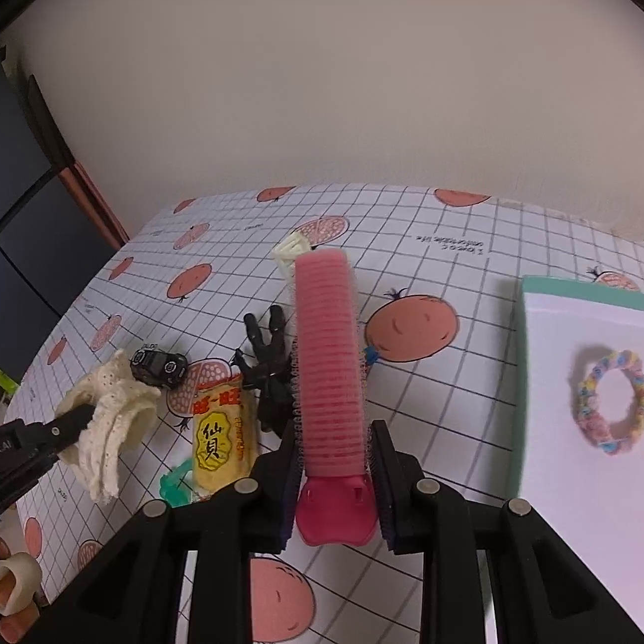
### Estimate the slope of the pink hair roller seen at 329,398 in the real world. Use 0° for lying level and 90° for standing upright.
26°

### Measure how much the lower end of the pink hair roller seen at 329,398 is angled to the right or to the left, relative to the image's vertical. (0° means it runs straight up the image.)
to the right by 3°

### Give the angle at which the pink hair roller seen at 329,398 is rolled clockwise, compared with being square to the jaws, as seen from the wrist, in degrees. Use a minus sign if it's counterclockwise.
-4

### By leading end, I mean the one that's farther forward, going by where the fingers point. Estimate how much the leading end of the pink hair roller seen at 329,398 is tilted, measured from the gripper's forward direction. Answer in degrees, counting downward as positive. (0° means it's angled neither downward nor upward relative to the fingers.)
-65

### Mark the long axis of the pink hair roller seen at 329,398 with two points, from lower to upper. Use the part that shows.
338,547 and 322,248

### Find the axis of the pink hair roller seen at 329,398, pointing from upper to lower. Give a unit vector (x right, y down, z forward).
x=0.05, y=0.96, z=-0.27

